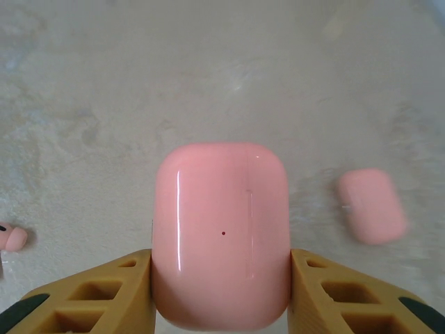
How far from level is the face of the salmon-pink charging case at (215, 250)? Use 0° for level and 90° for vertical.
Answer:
15°.
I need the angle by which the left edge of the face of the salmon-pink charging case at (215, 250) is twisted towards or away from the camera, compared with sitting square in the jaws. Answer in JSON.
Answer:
{"direction": "towards", "degrees": 1}
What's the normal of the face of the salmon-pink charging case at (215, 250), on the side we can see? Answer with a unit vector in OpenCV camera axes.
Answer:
(0.01, -0.24, -0.97)
